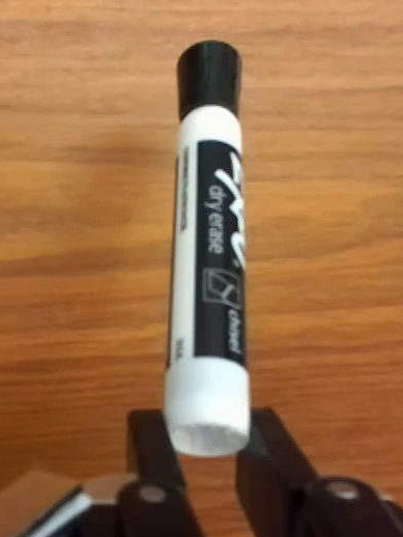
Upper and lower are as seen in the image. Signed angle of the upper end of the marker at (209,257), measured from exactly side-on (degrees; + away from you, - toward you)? 39
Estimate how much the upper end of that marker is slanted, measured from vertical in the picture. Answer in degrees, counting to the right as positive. 1
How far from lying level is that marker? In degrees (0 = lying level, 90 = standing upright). 38°
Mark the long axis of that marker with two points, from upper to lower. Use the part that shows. (213,40) and (206,456)
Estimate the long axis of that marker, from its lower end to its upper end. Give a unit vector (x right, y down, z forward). (0.01, -0.82, 0.58)
